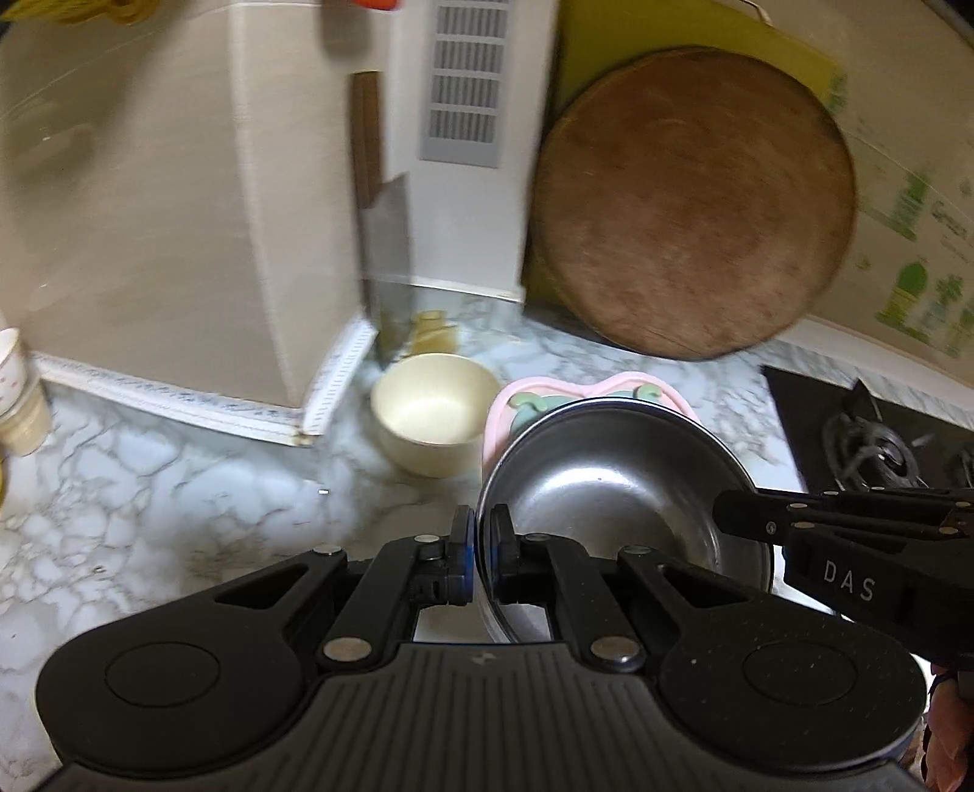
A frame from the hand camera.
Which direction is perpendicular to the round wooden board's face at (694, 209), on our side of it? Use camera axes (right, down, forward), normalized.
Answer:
x=-0.08, y=0.72, z=-0.69
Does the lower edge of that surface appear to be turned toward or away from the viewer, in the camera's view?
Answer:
Away from the viewer
